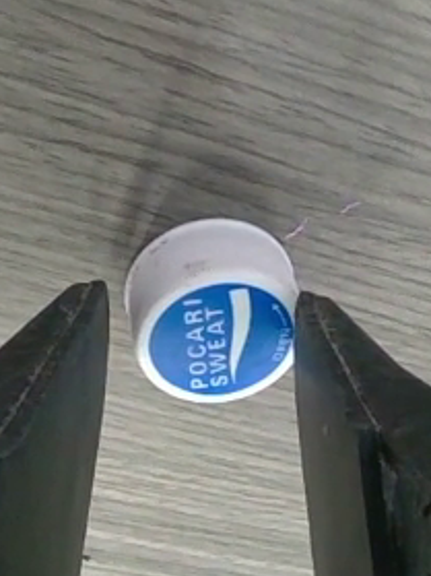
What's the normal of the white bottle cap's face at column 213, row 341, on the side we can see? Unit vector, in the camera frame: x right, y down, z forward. x=0.19, y=0.45, z=-0.87
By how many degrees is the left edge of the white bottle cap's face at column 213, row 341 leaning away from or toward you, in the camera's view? 13 degrees toward
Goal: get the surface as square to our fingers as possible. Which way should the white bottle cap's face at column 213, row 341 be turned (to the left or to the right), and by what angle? turn it 12 degrees left
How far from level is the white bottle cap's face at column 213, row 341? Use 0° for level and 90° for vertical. 11 degrees
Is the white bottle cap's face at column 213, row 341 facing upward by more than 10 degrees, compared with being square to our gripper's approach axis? yes
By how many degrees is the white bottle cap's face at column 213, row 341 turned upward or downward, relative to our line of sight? 31 degrees down
